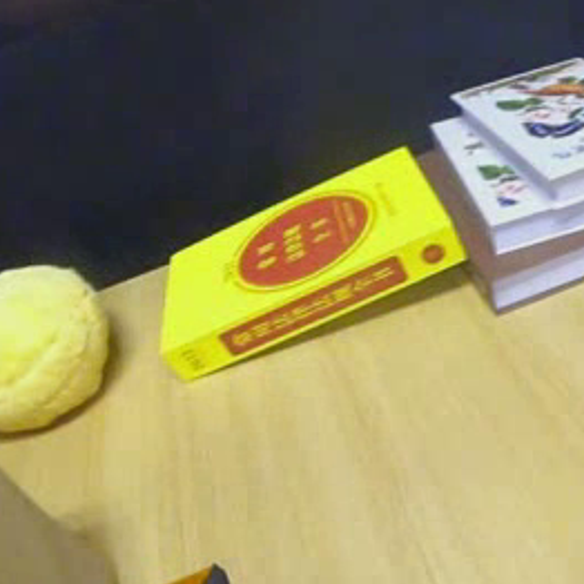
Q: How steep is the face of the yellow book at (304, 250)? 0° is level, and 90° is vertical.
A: 10 degrees.
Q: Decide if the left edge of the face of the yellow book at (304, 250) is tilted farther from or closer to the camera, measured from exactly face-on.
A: Farther from the camera.
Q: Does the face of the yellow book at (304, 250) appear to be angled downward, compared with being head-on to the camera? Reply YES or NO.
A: NO
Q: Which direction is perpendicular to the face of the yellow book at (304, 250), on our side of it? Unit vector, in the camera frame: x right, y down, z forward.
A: x=-0.47, y=-0.69, z=-0.55
